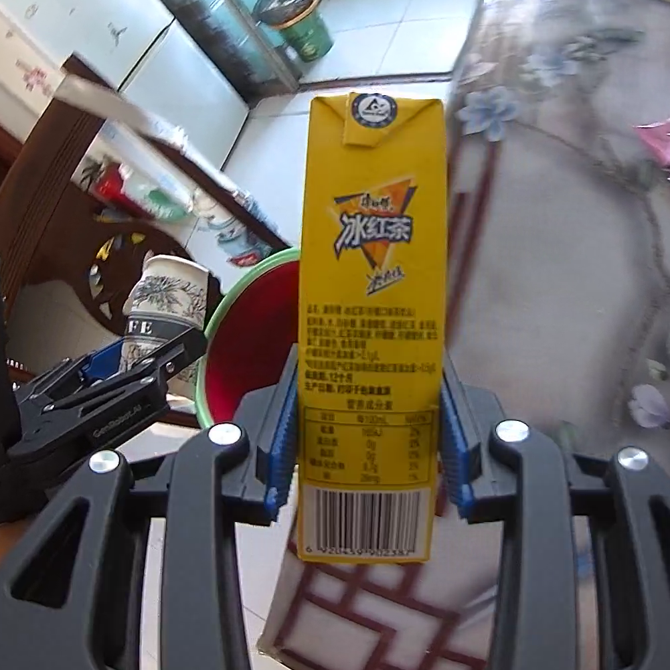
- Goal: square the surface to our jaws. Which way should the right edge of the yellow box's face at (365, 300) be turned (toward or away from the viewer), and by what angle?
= turn it 1° away from the viewer
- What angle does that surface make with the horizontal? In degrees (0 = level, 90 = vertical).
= 28°
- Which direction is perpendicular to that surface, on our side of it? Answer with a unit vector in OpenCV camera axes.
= [-0.10, 0.09, -0.99]
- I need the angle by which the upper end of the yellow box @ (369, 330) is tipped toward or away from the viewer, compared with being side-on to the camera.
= 7° toward
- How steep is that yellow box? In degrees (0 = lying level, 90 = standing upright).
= 20°
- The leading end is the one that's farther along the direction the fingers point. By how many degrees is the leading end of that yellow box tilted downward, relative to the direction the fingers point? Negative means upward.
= -69
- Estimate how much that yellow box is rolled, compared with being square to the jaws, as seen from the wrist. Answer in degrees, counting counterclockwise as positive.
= -1
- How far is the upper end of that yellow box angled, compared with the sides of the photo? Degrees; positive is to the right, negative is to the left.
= 1
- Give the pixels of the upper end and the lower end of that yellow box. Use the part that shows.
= (374, 92) and (364, 563)
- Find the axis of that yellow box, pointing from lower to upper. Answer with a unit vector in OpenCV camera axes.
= [0.02, -0.99, -0.10]
